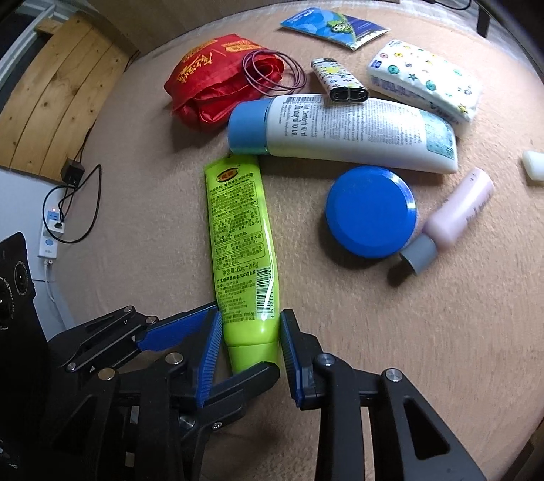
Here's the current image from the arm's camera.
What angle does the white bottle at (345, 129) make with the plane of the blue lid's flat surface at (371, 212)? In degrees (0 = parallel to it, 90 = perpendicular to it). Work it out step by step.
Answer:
Ends: left (227, 126); right (458, 158)
Axis, right to left (right, down, forward): [-0.91, -0.22, 0.36]
Other normal: [-0.41, -0.14, -0.90]
Result: 4 degrees
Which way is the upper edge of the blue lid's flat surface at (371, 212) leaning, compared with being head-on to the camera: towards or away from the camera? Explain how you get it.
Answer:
Normal (right, down, forward): [-0.41, -0.14, -0.90]
Result: away
